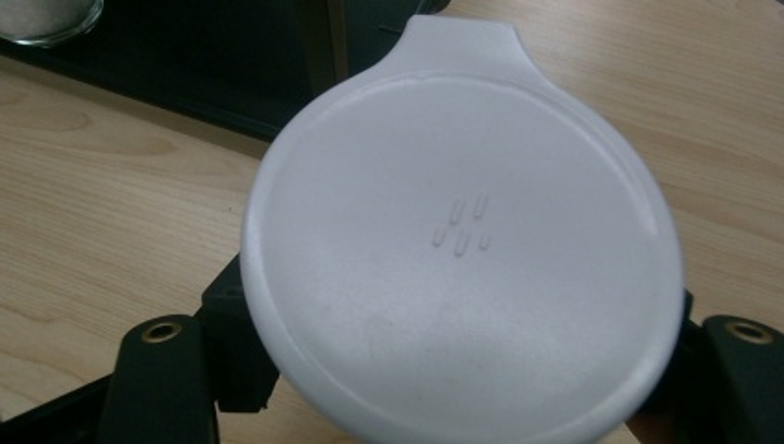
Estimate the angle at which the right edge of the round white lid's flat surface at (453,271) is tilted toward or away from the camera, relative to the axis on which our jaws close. 0 degrees.
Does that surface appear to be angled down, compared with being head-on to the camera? No.
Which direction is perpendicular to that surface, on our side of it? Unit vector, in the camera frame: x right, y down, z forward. (0.01, -0.37, -0.93)
